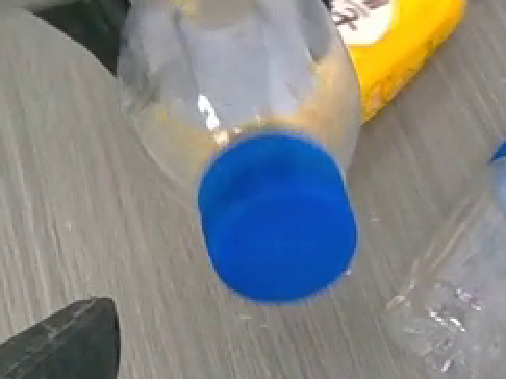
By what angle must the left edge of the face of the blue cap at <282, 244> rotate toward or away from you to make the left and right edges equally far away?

Turn it 8 deg away from me.

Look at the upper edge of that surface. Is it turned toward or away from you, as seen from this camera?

Toward.

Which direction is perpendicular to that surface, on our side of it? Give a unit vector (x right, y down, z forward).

x=0.09, y=0.42, z=-0.90

